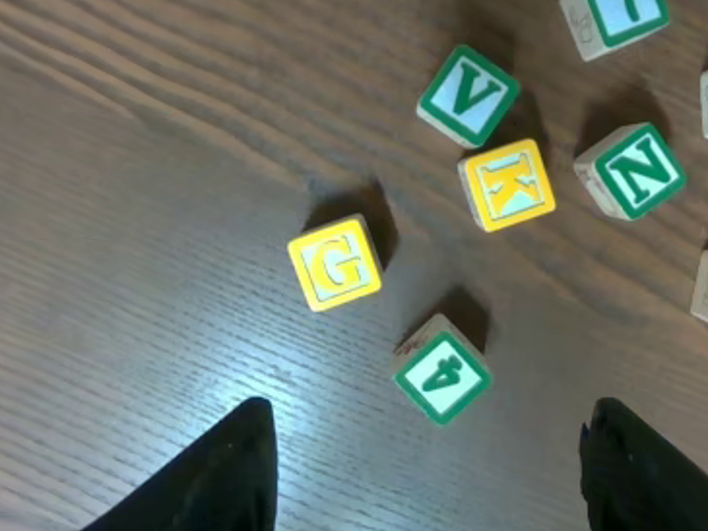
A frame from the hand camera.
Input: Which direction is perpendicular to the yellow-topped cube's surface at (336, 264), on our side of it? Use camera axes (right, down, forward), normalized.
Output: (-0.07, 0.14, -0.99)
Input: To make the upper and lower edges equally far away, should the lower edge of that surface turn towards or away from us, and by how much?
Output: turn it towards us by 8 degrees
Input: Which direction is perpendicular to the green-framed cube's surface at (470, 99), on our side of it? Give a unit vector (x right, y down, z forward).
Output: (-0.07, 0.13, -0.99)
